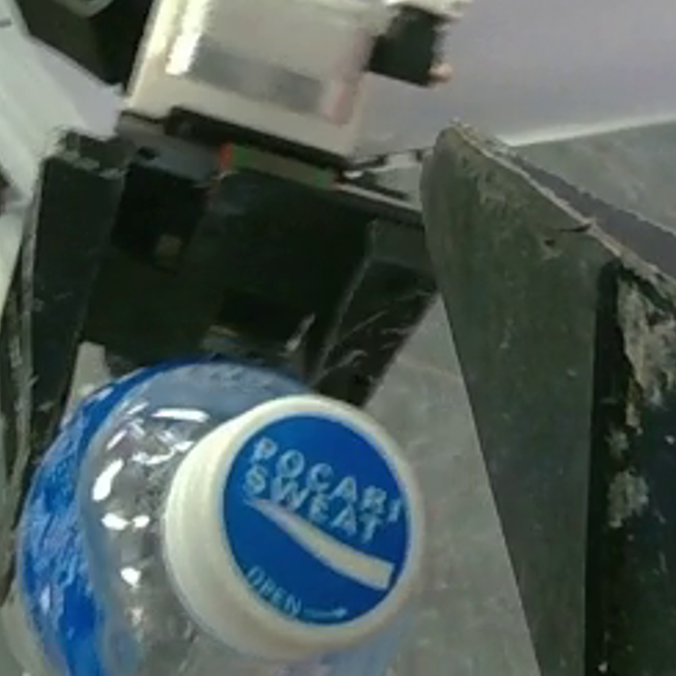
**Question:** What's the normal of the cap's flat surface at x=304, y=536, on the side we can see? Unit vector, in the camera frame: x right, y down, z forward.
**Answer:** x=0.26, y=-0.17, z=-0.95

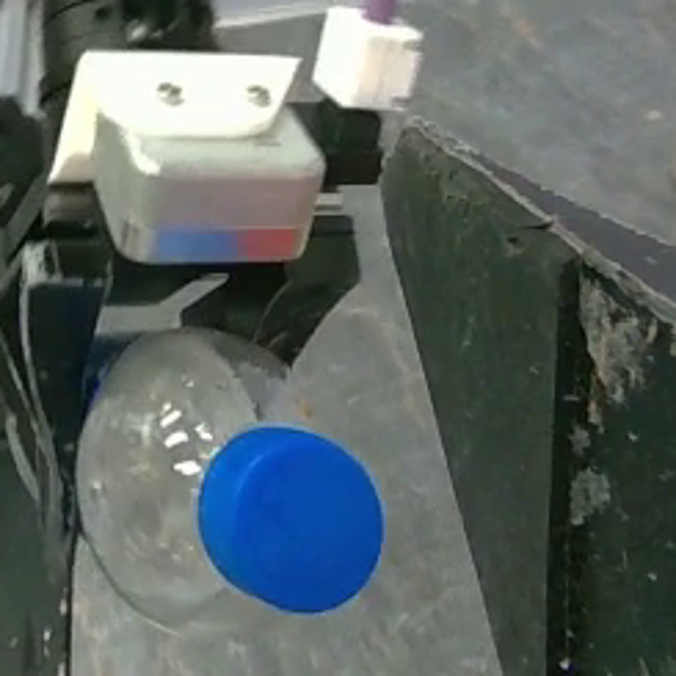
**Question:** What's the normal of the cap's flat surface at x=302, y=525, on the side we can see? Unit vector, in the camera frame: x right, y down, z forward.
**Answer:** x=0.35, y=-0.06, z=-0.94

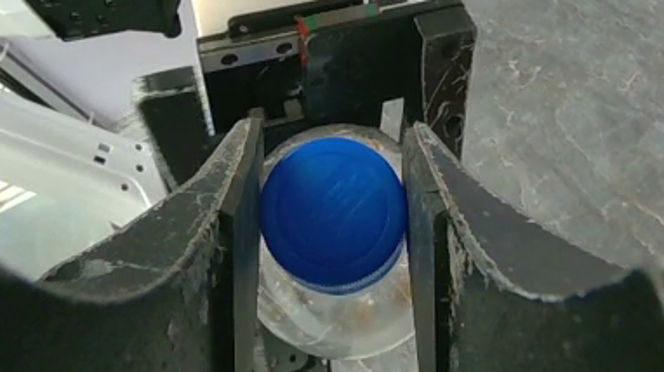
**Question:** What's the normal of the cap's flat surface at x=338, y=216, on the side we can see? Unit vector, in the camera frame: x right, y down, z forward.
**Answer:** x=0.04, y=-0.04, z=-1.00

